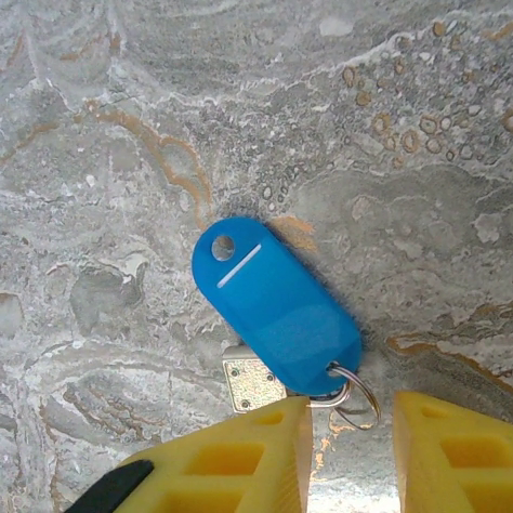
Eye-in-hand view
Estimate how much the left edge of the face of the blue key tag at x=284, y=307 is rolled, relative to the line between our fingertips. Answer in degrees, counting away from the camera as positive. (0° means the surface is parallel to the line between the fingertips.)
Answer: 8
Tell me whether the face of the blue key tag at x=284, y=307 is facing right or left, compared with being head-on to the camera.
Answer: left
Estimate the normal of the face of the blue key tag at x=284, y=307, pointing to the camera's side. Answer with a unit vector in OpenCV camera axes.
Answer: [-0.35, -0.01, -0.94]
